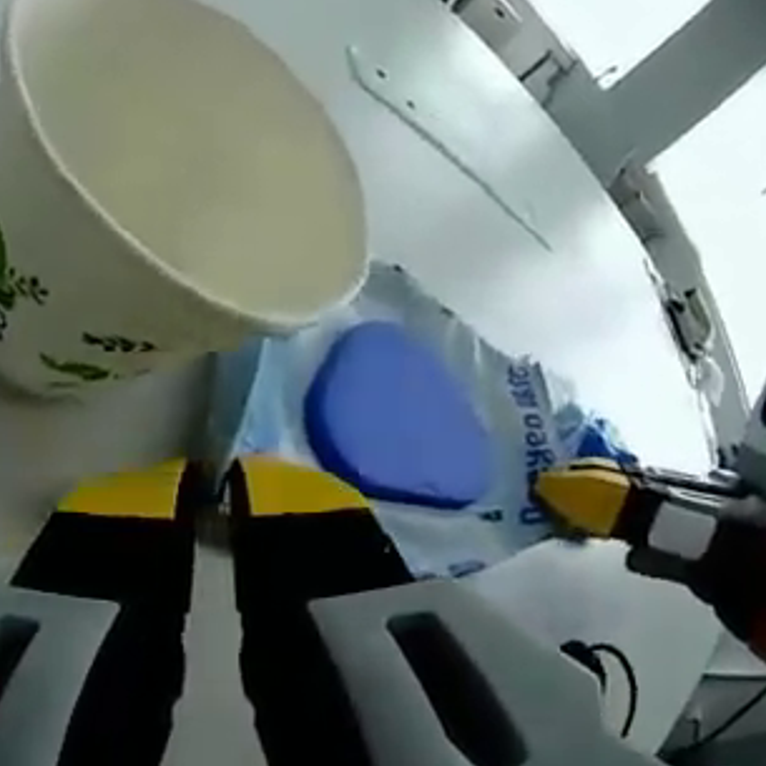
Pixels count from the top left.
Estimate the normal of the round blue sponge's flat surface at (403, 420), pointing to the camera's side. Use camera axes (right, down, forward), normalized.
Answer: [0.76, -0.29, -0.59]
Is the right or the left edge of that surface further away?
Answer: Right.
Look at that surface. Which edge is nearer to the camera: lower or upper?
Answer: Lower.
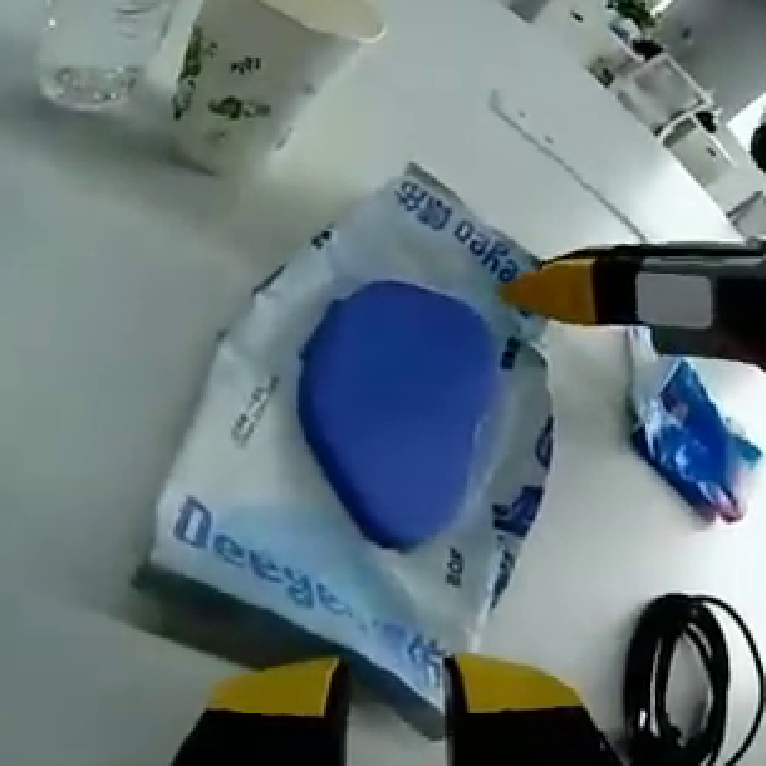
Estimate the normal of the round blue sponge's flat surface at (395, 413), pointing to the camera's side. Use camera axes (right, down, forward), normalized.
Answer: [0.53, -0.41, -0.74]
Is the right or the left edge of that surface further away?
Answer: Right.
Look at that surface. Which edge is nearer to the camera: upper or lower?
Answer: Lower.
